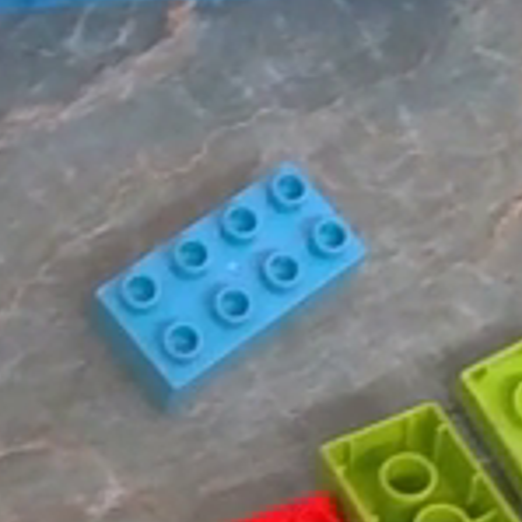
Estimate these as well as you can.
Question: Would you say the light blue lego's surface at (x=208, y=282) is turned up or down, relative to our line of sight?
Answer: up

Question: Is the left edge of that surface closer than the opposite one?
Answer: yes

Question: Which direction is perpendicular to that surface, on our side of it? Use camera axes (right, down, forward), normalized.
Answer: [0.18, -0.45, -0.87]

